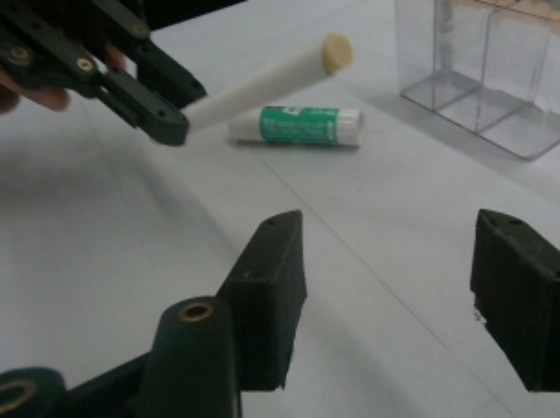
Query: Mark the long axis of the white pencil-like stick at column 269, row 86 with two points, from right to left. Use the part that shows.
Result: column 351, row 49 and column 185, row 123
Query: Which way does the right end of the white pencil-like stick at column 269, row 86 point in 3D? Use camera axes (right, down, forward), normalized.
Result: [0.60, -0.05, -0.80]
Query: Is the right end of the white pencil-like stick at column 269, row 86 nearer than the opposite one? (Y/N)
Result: Y
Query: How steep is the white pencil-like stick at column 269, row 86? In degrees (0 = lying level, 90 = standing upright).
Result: 26 degrees.
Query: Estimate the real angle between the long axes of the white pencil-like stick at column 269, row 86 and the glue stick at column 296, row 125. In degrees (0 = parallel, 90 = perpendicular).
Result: 30 degrees.
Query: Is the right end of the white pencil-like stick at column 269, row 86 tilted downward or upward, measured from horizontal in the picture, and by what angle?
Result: 24 degrees up.
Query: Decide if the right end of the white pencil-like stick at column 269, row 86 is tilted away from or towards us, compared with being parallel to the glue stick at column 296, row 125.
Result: Towards.
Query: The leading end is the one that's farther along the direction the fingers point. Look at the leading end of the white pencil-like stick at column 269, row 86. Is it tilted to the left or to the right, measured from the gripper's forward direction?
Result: Left.
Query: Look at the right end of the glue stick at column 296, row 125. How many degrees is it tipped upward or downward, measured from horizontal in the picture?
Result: 1 degree down.
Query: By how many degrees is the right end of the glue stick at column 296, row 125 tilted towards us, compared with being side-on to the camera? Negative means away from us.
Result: 22
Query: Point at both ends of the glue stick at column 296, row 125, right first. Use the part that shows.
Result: column 362, row 127 and column 228, row 124
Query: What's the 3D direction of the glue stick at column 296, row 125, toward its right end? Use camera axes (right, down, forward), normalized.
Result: [0.91, 0.06, -0.41]
